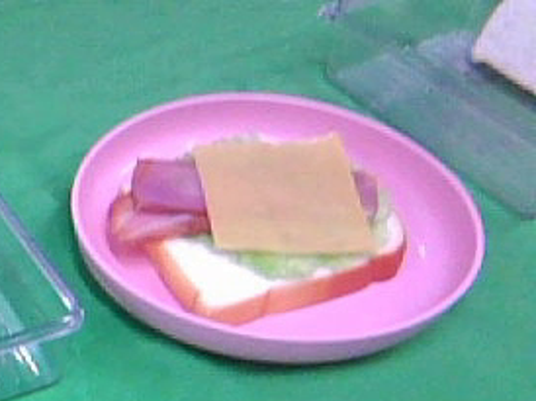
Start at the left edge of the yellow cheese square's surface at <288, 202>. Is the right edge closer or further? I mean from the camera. Further
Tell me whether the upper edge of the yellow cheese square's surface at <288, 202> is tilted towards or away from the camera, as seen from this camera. Away from the camera
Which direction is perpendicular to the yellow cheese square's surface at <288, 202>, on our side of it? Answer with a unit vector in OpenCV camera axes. x=0.24, y=-0.70, z=-0.67
